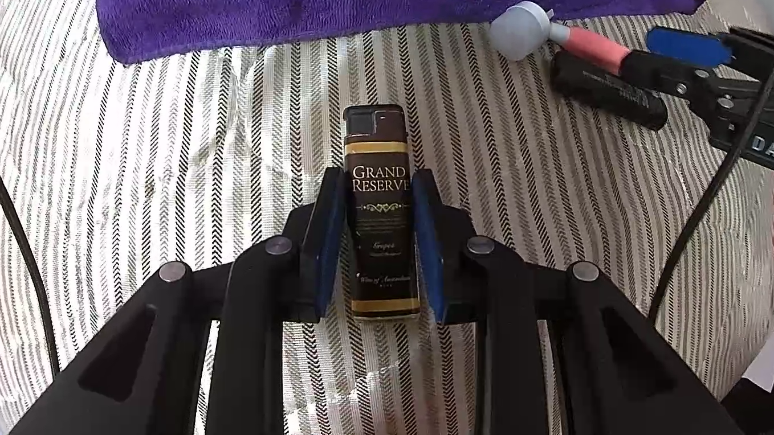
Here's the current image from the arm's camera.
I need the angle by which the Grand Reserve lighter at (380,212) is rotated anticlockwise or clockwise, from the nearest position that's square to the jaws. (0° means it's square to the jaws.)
Anticlockwise by 4°.
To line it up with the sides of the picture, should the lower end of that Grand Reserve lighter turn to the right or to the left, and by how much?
Turn it left by 3°.
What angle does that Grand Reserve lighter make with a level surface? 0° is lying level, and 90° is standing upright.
1°.
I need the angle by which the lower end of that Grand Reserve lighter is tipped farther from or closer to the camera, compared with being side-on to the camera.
Closer by 4°.
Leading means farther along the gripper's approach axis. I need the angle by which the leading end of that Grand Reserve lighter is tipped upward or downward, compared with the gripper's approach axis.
Up by 51°.
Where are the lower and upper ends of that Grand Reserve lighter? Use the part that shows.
(386,319) and (374,104)
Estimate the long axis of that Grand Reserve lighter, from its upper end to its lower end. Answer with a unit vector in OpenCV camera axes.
[0.06, 1.00, -0.05]
